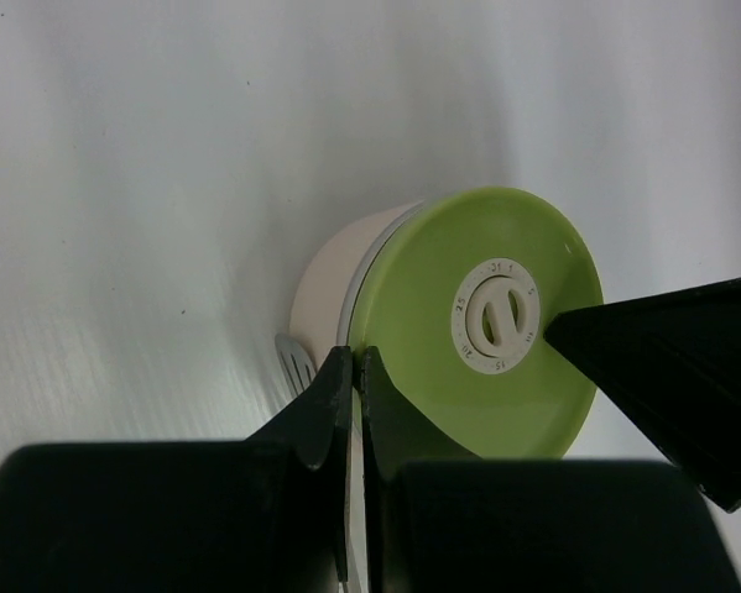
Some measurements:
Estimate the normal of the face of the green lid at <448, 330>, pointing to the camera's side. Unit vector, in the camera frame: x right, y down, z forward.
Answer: [0.49, 0.08, -0.87]
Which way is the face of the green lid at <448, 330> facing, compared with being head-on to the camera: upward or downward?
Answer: Down
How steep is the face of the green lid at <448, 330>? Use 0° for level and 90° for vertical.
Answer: 2 degrees
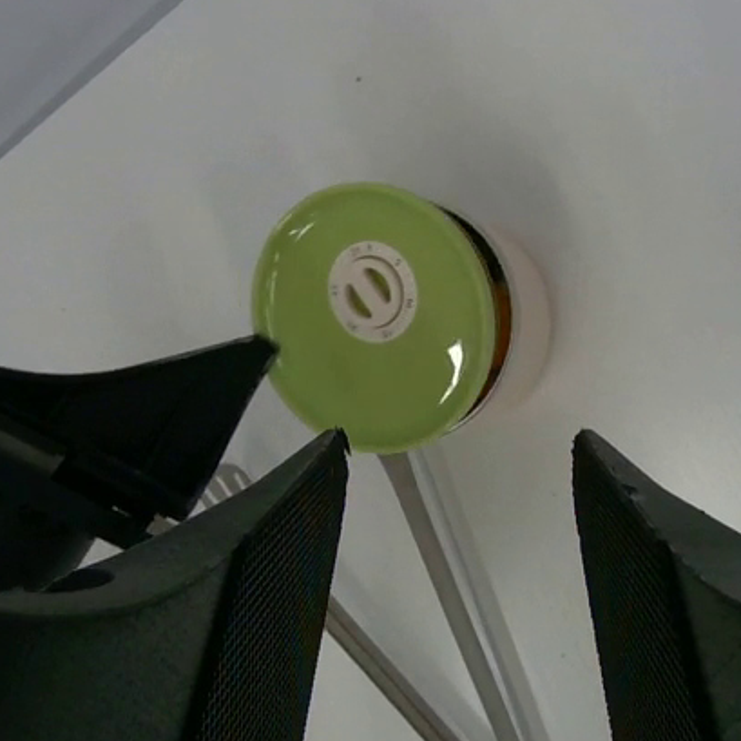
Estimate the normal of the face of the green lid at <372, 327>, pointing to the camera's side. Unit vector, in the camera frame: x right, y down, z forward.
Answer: [-0.44, 0.21, -0.87]
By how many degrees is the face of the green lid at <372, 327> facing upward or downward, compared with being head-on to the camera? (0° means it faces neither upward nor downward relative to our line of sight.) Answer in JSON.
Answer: {"direction": "down", "degrees": 10}
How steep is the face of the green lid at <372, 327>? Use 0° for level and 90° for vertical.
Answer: 12 degrees
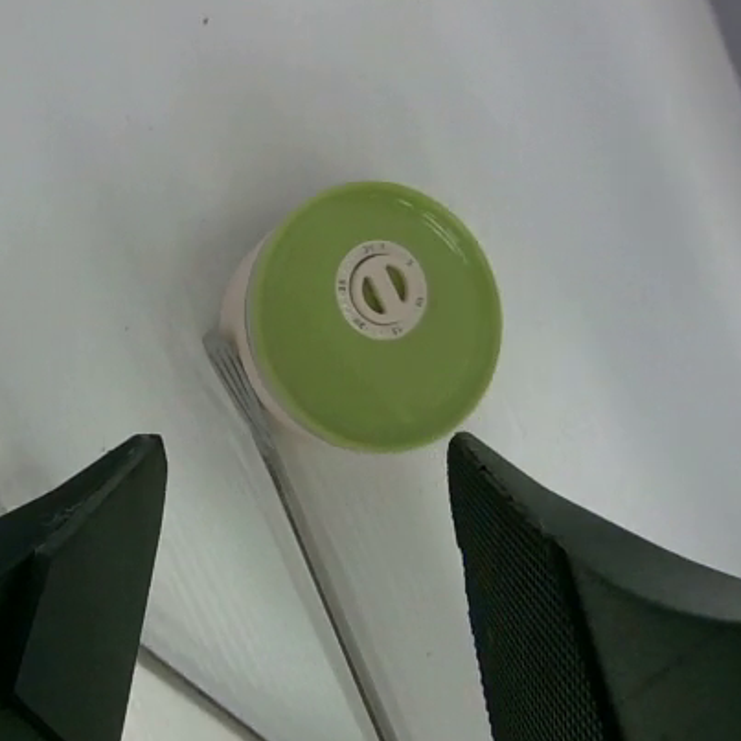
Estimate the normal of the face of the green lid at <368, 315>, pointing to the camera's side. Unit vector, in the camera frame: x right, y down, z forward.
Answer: [0.44, -0.06, -0.90]
